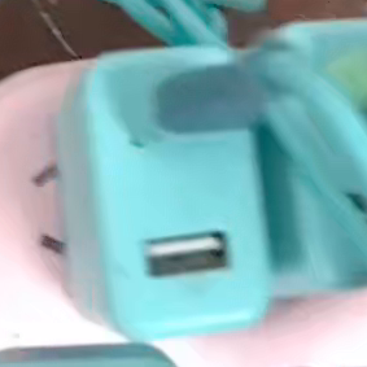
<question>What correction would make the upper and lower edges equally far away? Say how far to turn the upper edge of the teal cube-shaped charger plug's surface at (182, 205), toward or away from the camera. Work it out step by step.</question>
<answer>Normal (right, down, forward): (0.23, -0.04, -0.97)
Result: Turn it toward the camera by 1 degree</answer>
